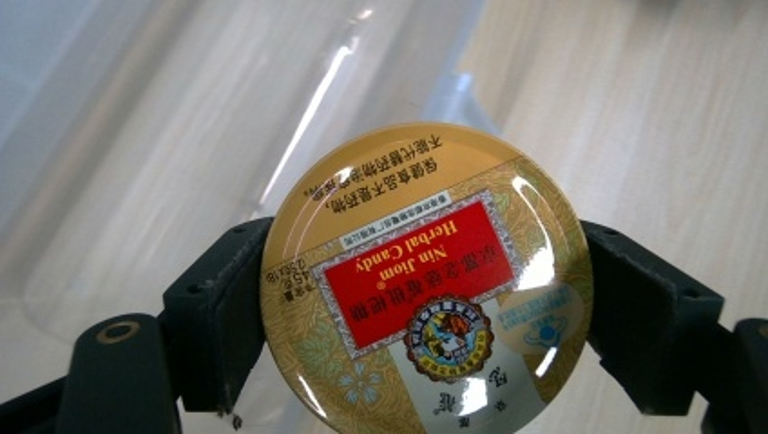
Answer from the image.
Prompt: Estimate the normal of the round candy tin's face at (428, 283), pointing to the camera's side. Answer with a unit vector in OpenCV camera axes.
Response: (0.03, -0.04, -1.00)

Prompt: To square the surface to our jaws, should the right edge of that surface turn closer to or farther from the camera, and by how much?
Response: Turn it closer to the camera by 2°

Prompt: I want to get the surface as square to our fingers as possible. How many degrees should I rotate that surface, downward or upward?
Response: Turn it down by 21°

